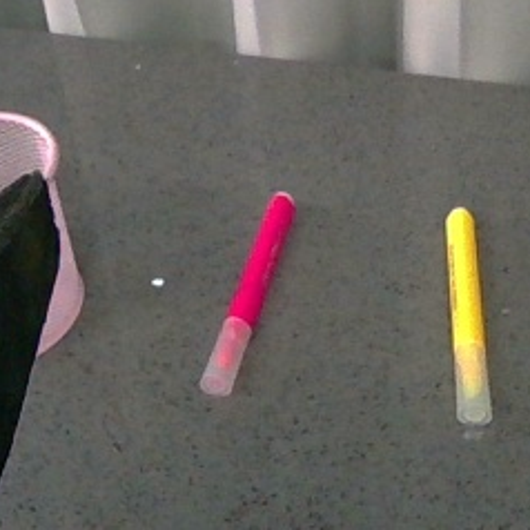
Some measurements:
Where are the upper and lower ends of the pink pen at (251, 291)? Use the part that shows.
(287, 192) and (213, 396)
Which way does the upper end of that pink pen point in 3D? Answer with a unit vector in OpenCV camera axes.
x=0.26, y=-0.73, z=0.63
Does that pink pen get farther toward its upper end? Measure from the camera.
yes
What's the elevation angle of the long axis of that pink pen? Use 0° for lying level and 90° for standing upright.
4 degrees
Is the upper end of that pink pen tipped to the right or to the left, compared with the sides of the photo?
right
